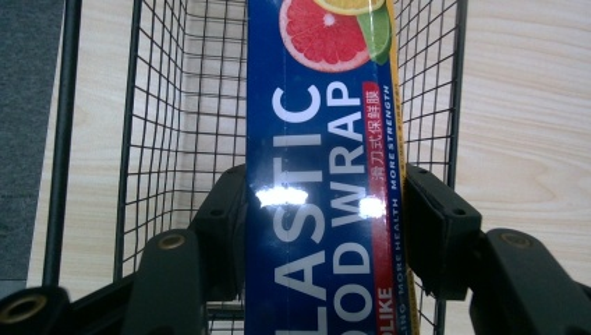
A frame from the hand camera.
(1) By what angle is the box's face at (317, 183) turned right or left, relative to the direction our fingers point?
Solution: 1 deg left
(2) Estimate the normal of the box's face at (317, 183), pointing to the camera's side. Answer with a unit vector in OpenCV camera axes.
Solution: (-0.01, -0.13, -0.99)
